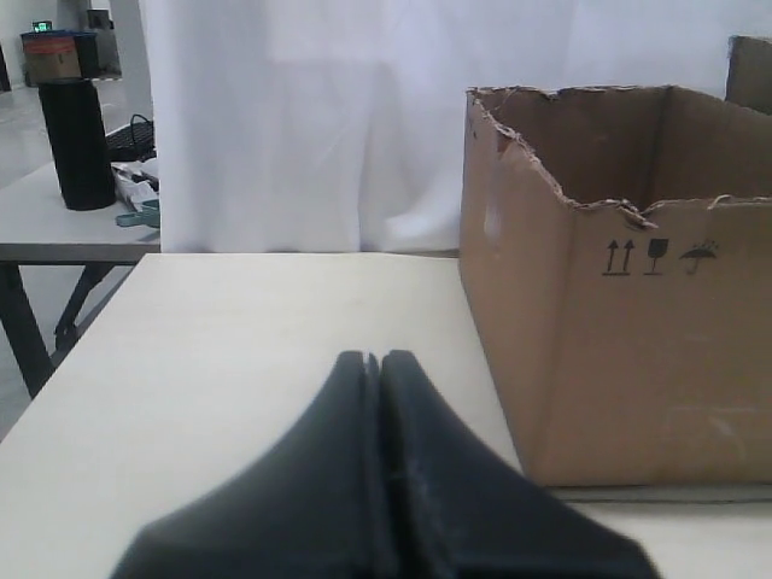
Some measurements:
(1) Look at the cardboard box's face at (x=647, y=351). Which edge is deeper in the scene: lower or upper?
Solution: Lower
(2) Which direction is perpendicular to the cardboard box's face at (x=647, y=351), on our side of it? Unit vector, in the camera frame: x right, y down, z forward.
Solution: x=0.00, y=0.48, z=-0.88
